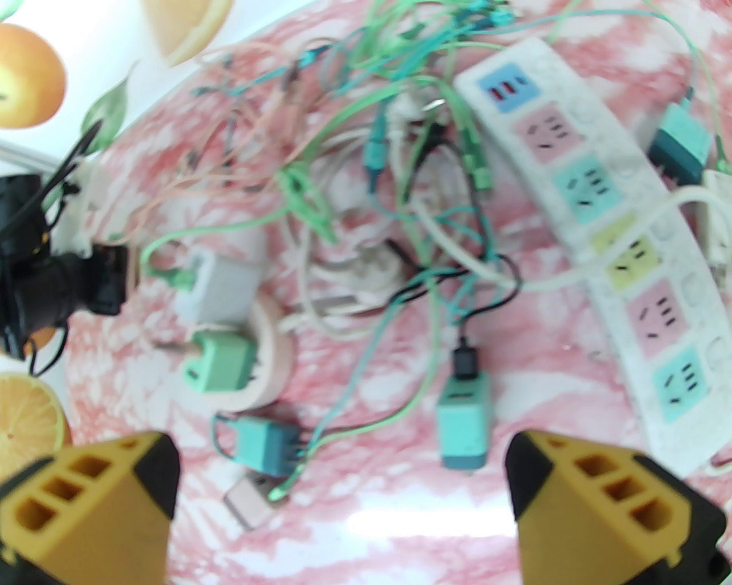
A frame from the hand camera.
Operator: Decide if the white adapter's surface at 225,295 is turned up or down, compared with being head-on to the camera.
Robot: Down
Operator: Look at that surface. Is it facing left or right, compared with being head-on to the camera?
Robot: Right
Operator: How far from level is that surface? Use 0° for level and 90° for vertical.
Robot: 87°
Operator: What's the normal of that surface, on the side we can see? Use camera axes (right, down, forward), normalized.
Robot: (0.80, 0.36, -0.49)
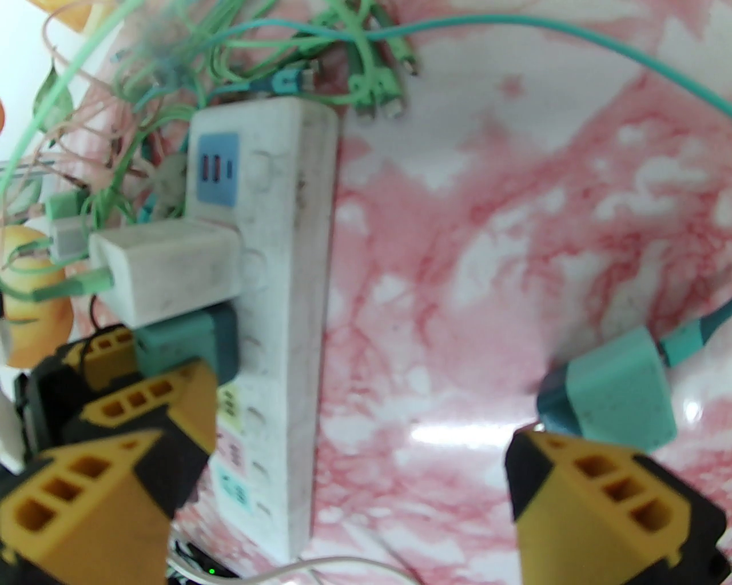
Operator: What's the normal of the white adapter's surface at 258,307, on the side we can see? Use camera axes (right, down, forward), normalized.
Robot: (-0.53, 0.23, -0.82)
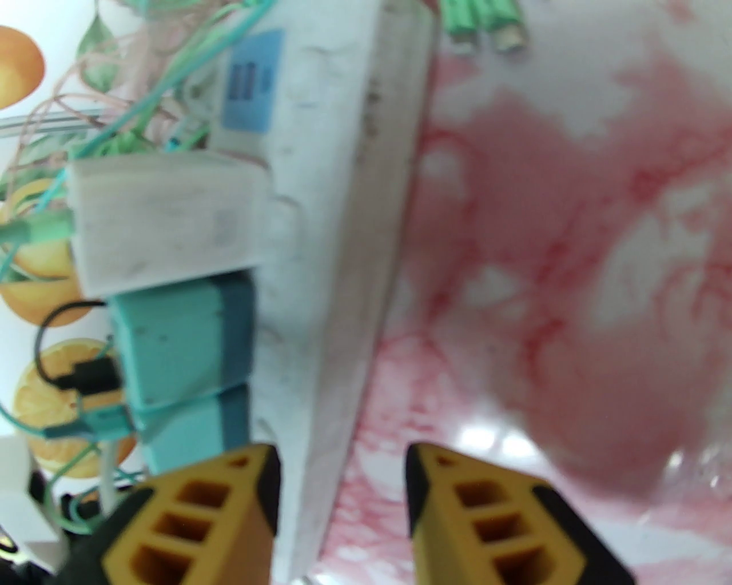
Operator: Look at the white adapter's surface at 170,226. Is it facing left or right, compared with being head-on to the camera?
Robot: Right
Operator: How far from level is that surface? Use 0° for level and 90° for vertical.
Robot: 89°
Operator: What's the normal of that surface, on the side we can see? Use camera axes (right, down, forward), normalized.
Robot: (0.71, 0.35, -0.61)
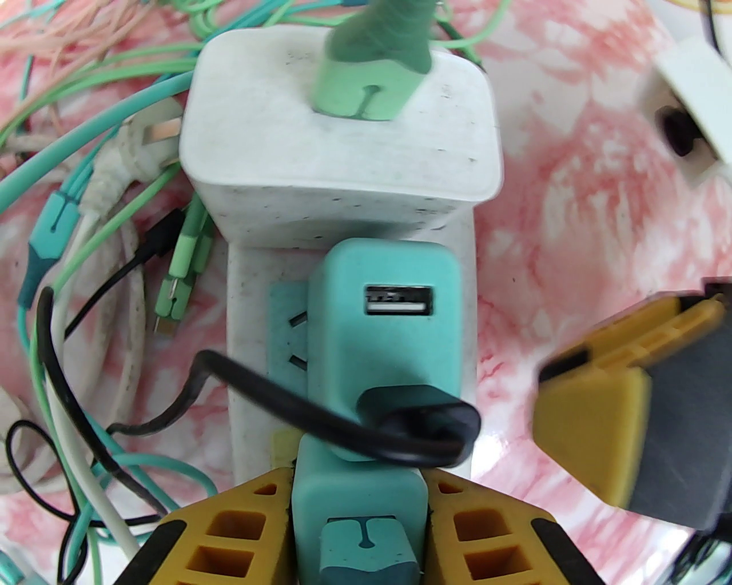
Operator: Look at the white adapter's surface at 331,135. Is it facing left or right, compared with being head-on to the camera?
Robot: Right
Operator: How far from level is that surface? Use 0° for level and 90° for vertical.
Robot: 3°
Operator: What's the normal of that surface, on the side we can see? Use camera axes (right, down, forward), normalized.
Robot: (0.25, -0.02, -0.97)
